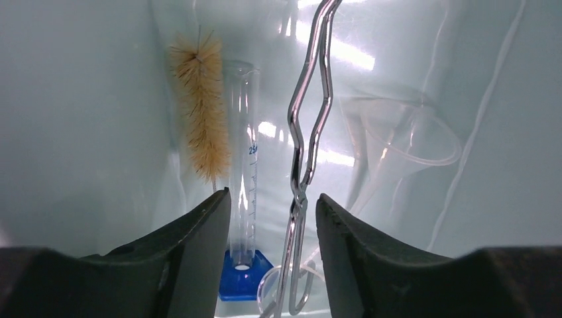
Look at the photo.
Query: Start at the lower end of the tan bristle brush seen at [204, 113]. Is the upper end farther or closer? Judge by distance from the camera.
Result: Closer
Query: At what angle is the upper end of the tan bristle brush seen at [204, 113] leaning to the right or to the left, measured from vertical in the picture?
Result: 7° left
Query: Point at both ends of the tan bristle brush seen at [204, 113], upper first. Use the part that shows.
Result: [194, 28] and [214, 191]
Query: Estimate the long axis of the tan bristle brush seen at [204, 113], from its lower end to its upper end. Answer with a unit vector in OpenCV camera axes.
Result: [0.04, -0.80, -0.59]
